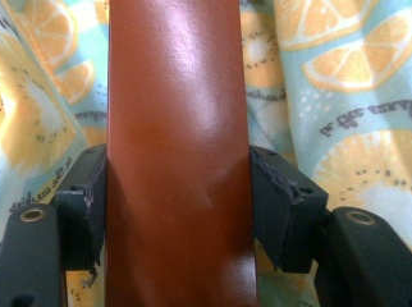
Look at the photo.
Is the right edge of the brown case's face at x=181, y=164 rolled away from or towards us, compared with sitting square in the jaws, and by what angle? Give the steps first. Normal (right, down, forward): [0.22, -0.16, -0.96]
Line between the fingertips: [0.98, 0.01, 0.21]
Result: 1 degree away
